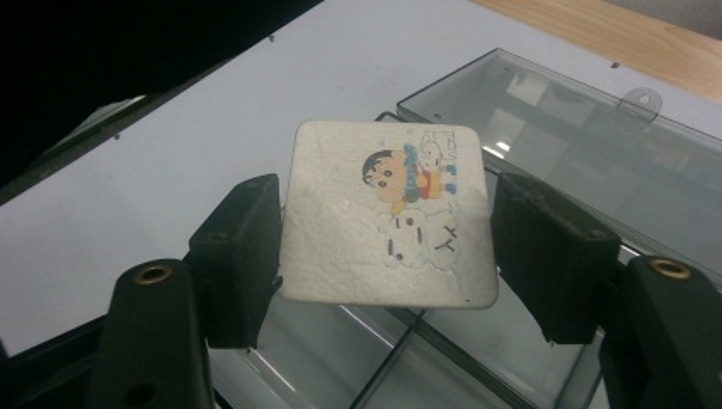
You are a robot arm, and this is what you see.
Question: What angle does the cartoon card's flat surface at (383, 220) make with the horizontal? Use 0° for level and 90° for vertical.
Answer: 9 degrees.

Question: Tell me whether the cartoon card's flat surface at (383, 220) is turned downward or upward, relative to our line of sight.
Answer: Up.

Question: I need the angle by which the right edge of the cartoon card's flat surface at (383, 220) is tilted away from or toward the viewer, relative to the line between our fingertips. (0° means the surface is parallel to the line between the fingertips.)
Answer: 1 degree toward.

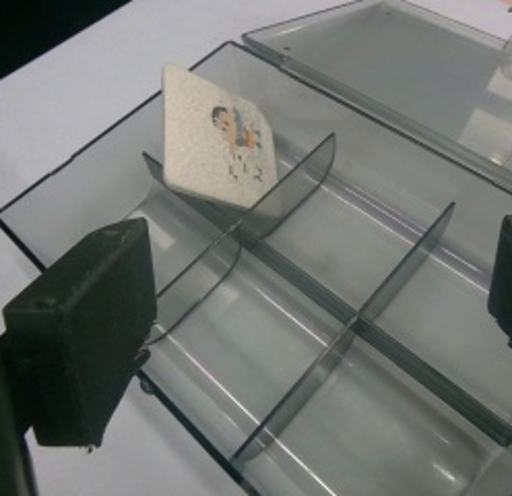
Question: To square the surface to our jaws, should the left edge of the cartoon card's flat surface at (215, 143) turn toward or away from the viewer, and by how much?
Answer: Turn it 43 degrees away from the viewer.

